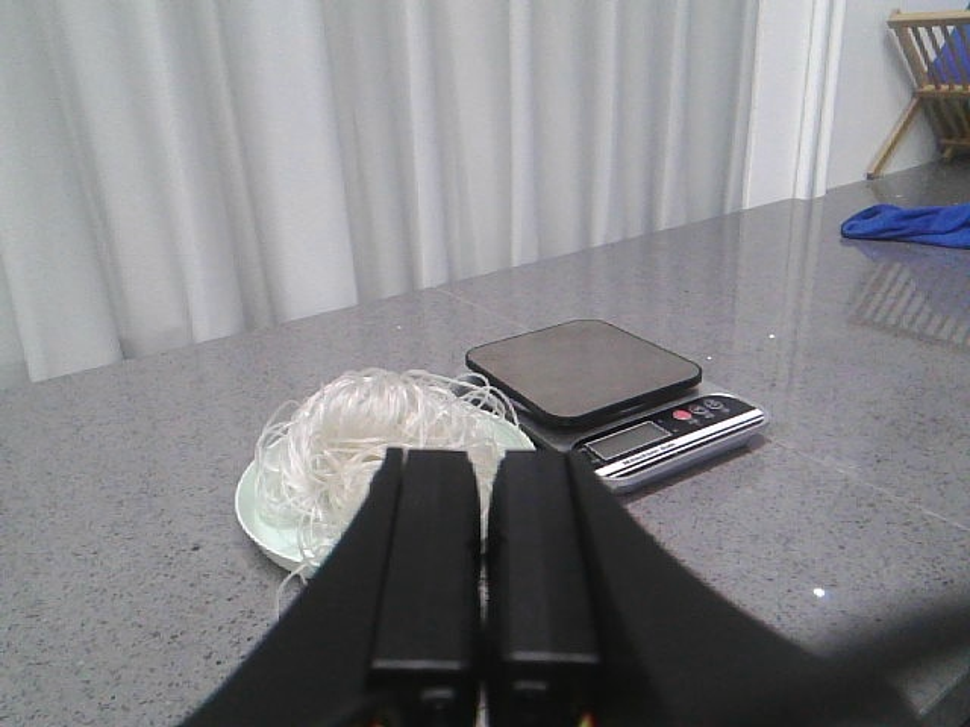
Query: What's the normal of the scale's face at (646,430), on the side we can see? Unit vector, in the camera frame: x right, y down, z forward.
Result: x=0.00, y=-0.87, z=-0.49
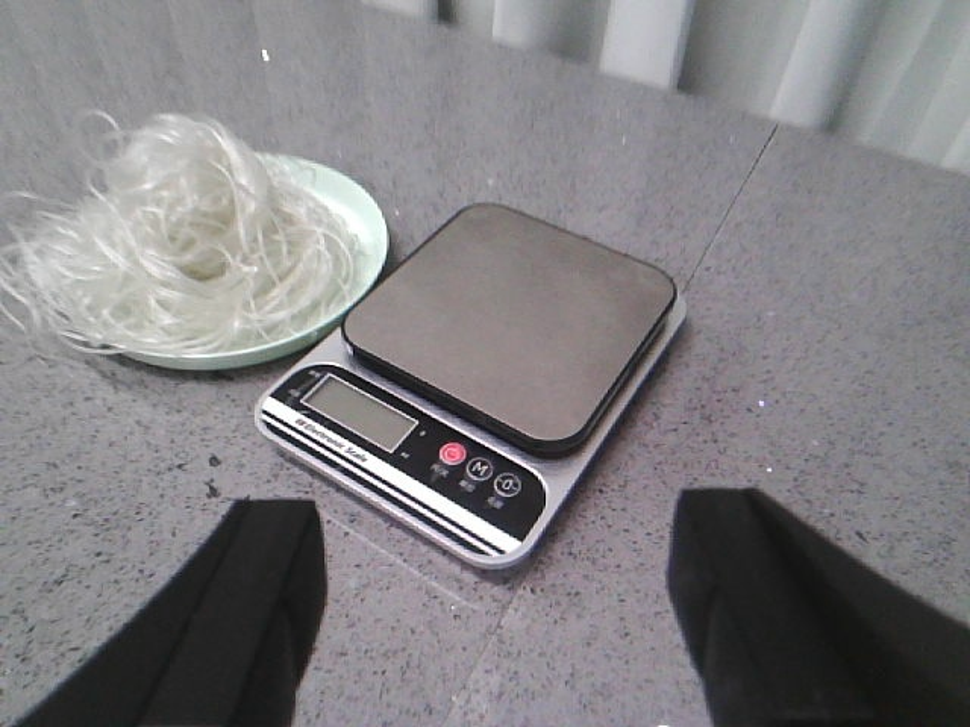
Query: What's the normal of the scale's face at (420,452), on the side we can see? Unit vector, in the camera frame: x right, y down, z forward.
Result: x=-0.01, y=-0.60, z=-0.80
